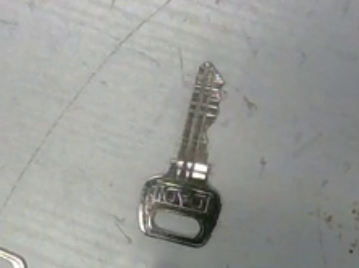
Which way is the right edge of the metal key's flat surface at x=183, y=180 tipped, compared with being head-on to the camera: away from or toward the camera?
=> Toward.
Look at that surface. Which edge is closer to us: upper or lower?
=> Upper.
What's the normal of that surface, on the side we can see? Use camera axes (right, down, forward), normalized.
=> x=-0.15, y=0.10, z=-0.98
